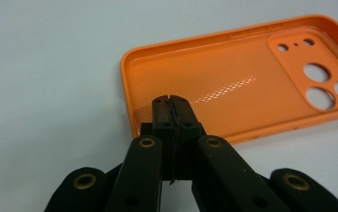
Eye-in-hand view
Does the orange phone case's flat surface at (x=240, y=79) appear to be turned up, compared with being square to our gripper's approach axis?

yes

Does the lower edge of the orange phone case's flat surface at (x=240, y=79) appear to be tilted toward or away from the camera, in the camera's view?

toward

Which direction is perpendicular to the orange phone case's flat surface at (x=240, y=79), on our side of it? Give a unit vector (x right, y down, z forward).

(0.05, -0.44, -0.90)

